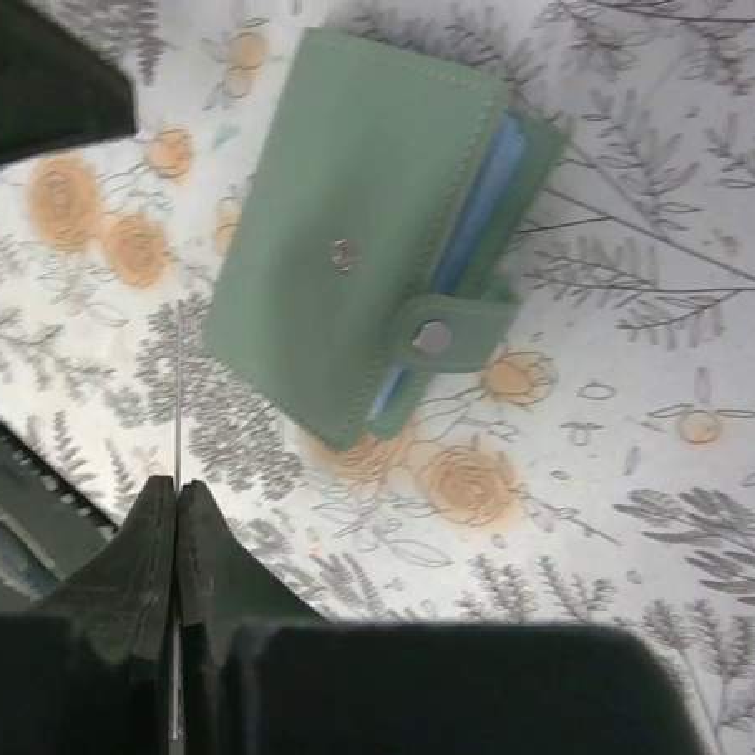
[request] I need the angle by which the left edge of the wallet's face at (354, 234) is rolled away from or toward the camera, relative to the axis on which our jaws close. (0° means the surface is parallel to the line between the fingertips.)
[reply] 50° away from the camera
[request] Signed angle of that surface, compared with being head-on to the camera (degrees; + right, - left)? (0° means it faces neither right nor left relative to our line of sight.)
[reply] -37
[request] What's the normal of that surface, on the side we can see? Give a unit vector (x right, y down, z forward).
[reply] (-0.58, 0.08, -0.81)
